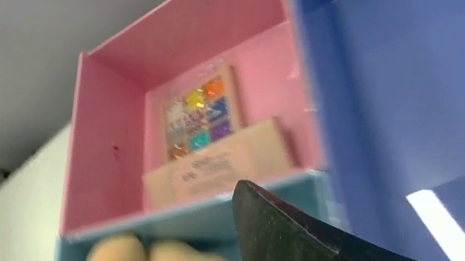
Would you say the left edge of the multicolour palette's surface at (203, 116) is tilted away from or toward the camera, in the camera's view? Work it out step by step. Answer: Normal (right, down, forward): (-0.56, -0.37, -0.75)
Result: away
